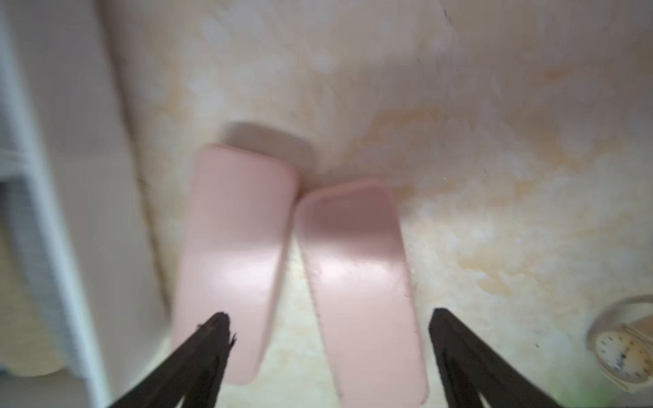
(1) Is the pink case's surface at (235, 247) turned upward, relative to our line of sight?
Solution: No
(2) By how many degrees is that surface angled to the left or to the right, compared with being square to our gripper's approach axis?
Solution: 1 degree right
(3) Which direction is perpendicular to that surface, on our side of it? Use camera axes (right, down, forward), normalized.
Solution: x=0.00, y=0.18, z=-0.98
